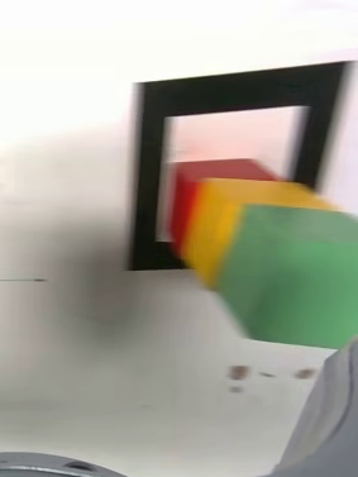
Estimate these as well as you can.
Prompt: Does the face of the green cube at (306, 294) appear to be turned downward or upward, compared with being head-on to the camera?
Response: Down

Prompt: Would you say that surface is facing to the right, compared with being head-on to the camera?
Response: Yes

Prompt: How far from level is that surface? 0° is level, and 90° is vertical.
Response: 8°

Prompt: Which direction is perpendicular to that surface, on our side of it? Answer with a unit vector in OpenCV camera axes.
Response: (0.14, 0.28, -0.95)

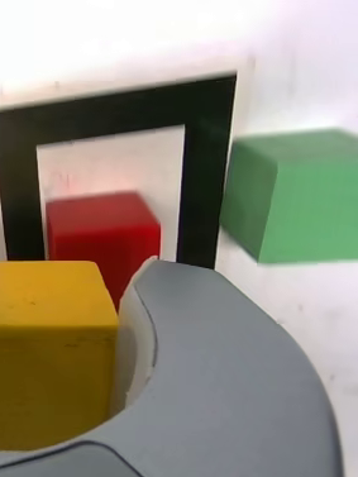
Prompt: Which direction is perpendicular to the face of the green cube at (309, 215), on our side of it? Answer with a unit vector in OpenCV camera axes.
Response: (0.28, 0.39, -0.88)

